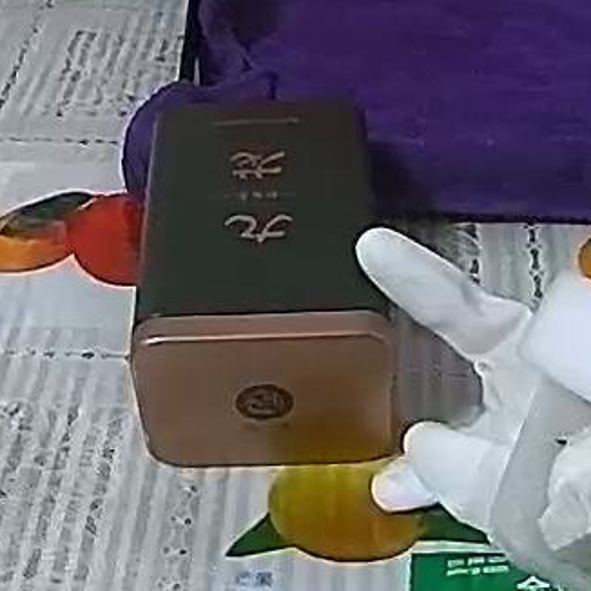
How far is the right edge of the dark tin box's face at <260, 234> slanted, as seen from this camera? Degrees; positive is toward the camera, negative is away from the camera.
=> 5
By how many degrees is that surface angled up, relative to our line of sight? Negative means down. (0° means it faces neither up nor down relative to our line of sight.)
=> 47
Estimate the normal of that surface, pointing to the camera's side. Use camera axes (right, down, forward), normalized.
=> (-0.04, -0.69, -0.72)
